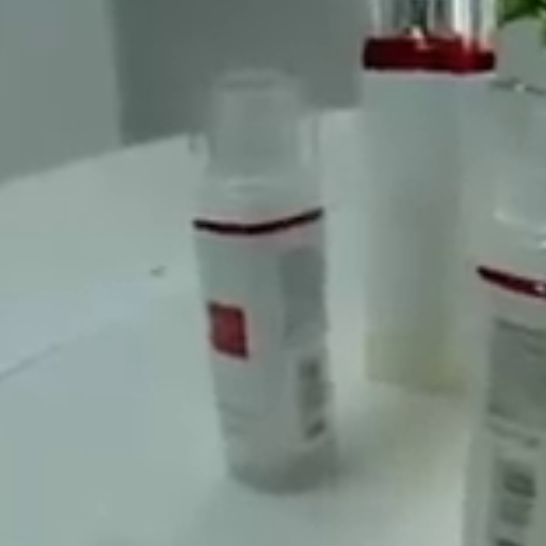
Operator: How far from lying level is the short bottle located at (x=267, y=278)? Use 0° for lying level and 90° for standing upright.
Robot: 84 degrees
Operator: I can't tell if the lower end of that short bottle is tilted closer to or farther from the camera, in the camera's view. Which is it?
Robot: farther from the camera
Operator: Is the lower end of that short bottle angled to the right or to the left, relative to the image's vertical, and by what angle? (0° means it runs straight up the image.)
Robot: 2 degrees to the right
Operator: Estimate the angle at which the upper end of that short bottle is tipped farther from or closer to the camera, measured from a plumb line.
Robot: 6 degrees farther from the camera
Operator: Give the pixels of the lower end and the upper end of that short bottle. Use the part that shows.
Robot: (x=278, y=489) and (x=260, y=70)
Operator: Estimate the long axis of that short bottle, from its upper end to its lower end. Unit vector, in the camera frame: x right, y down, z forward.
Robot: [0.05, 0.98, 0.21]
